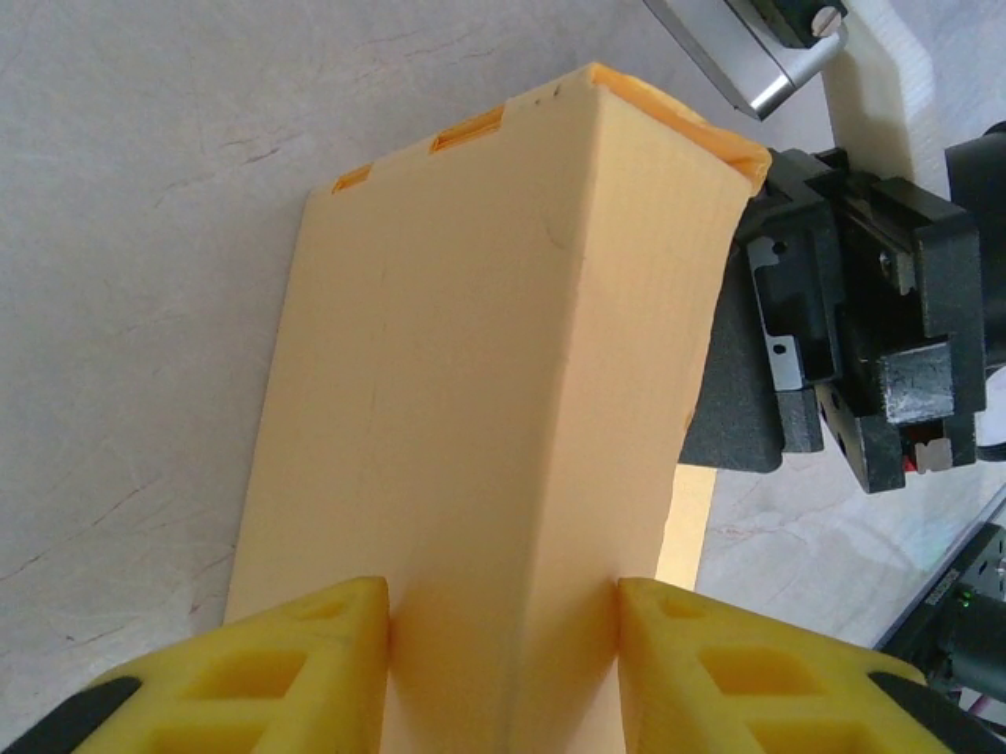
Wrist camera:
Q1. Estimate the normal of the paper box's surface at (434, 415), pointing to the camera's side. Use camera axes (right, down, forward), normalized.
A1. x=-0.76, y=-0.12, z=-0.64

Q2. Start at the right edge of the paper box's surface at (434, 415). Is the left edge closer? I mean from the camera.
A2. no

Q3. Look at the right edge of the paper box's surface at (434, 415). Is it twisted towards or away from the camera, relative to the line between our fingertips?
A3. towards

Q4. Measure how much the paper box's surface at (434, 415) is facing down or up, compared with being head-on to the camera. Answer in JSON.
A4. {"direction": "up", "degrees": 9}

